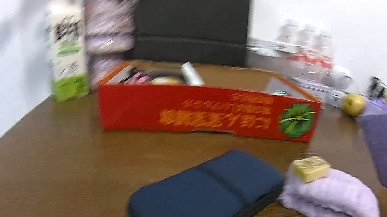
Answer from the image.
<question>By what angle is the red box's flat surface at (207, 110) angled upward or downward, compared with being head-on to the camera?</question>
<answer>22 deg down</answer>
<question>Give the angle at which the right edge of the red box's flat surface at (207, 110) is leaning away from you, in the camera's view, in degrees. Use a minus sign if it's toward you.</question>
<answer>6</answer>
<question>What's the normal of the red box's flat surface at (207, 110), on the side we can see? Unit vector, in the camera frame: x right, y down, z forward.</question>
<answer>x=0.06, y=0.37, z=-0.93</answer>
